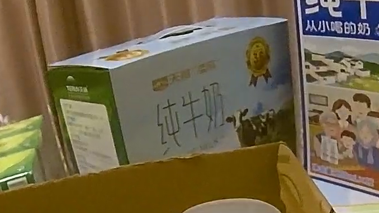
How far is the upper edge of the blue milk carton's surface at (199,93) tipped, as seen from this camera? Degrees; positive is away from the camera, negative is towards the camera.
-6

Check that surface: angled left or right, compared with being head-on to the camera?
Right

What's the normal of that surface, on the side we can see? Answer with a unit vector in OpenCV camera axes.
(0.69, 0.09, -0.72)

